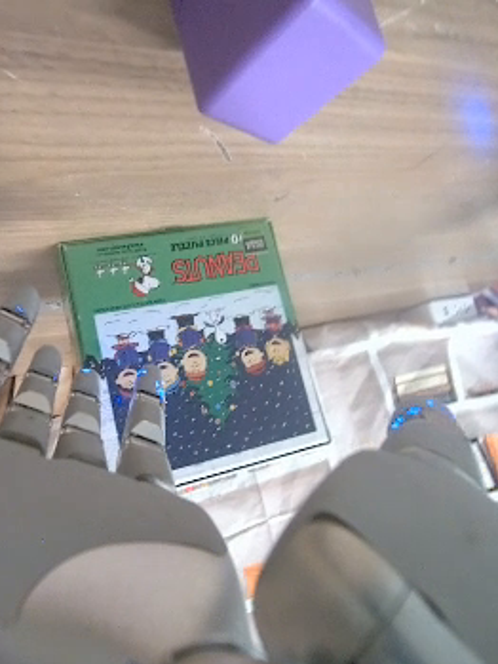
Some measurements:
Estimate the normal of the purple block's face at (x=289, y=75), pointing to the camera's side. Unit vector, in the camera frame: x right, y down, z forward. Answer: x=0.22, y=0.95, z=-0.23
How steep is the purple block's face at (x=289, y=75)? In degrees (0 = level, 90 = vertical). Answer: 4°.
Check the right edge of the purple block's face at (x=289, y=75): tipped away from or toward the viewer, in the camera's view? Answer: Away.
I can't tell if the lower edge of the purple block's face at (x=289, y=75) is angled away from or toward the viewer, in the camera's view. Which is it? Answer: Away.
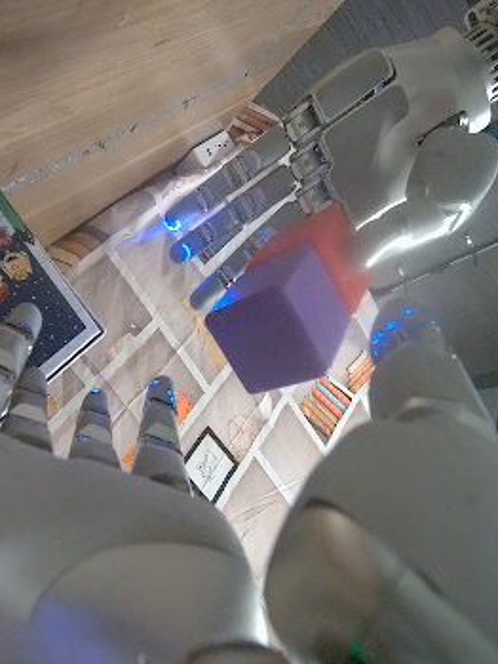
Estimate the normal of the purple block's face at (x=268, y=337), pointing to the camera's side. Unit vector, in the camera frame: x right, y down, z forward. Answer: x=-0.33, y=0.45, z=-0.83
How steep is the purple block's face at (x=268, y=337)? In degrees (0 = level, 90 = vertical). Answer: 89°.
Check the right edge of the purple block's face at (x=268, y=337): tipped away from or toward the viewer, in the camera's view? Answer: Toward.
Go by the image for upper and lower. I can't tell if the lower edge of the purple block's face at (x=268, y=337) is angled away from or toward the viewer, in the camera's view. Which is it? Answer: Away.
